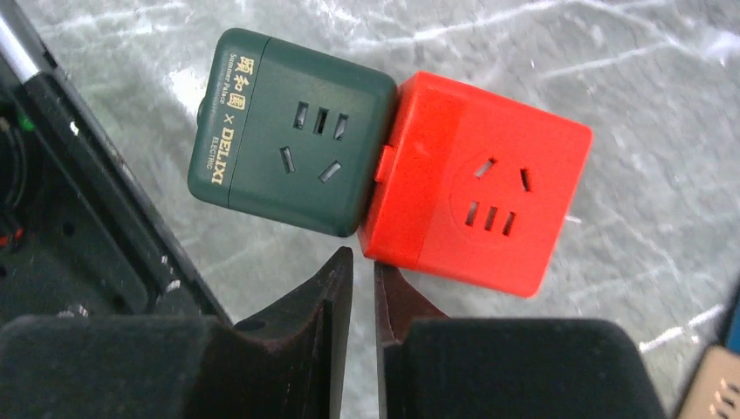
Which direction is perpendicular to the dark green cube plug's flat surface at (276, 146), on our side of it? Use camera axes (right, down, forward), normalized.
(0.00, 0.18, -0.98)
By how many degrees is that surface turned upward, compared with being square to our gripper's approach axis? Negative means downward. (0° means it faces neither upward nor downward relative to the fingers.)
40
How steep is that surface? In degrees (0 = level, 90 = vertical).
3 deg.
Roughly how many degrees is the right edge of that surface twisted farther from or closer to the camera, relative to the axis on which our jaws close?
Farther by 1 deg.
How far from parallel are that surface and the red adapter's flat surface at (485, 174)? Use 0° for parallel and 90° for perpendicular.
3 deg.
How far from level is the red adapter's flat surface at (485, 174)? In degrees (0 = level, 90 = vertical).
7 deg.
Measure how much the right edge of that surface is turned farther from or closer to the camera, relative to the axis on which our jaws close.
Farther by 5 deg.
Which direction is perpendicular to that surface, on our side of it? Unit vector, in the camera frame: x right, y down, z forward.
(0.06, 0.19, -0.98)
